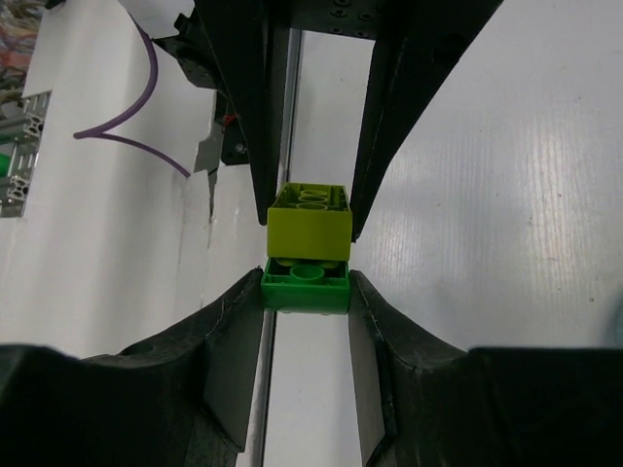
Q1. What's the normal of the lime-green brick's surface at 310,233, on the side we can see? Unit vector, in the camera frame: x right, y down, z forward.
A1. [-0.04, 0.22, -0.98]

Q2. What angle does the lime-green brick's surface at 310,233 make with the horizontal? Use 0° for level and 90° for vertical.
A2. 34 deg

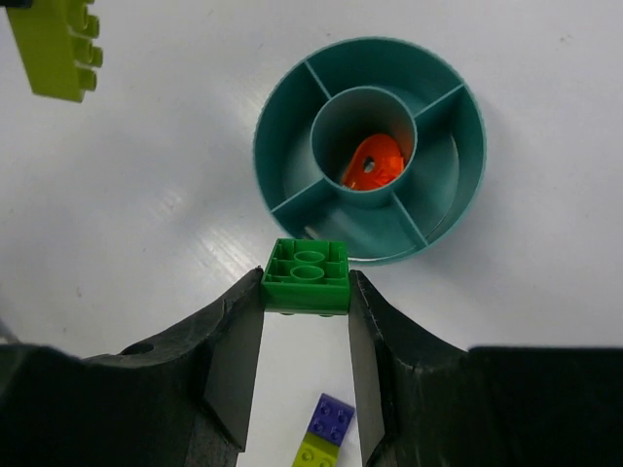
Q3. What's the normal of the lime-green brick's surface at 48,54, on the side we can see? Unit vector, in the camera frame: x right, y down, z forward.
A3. [0.05, 0.80, -0.60]

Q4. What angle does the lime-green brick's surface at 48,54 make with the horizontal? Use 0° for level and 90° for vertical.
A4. 57 deg

